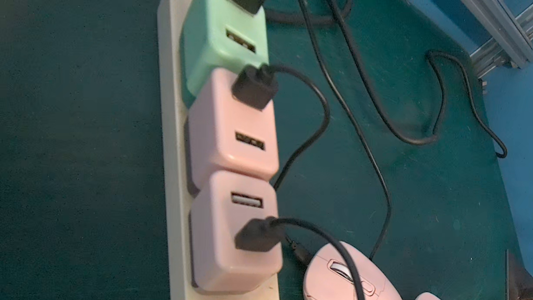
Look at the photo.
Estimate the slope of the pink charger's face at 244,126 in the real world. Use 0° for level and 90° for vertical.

1 degree

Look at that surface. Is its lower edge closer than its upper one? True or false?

True

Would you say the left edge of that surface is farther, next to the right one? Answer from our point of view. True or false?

False

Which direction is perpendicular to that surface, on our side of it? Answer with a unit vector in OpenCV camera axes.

(0.41, -0.44, -0.80)

